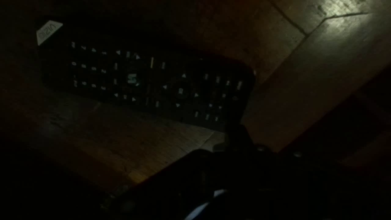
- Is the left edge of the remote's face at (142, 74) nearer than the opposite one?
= No
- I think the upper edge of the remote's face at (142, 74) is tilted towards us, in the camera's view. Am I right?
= Yes
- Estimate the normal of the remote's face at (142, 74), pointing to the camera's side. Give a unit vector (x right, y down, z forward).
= x=-0.09, y=0.47, z=-0.87
